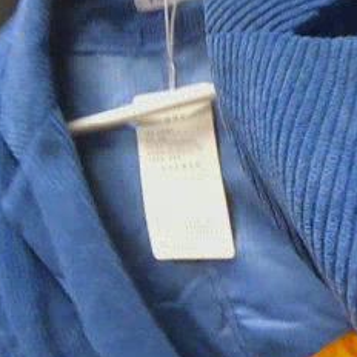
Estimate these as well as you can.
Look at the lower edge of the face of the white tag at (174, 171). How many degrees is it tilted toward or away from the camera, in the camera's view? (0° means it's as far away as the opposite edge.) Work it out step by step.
Normal (right, down, forward): x=-0.52, y=0.06, z=-0.85
Result: away from the camera by 3 degrees
